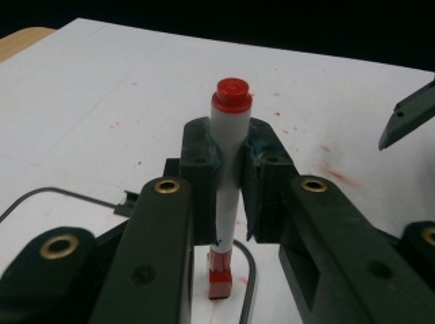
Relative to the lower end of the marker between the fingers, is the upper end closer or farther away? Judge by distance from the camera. closer
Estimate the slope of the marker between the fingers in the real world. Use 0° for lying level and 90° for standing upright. 76 degrees
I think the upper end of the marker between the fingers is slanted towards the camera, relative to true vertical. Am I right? no
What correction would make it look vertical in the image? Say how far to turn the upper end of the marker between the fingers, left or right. turn it 4 degrees left
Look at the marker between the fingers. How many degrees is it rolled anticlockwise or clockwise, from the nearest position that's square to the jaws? 1 degree clockwise
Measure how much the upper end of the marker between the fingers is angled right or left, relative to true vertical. 3 degrees left
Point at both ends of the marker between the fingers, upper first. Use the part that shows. (x=233, y=78) and (x=219, y=299)
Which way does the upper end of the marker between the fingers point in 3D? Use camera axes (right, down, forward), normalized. x=0.04, y=-0.87, z=-0.50
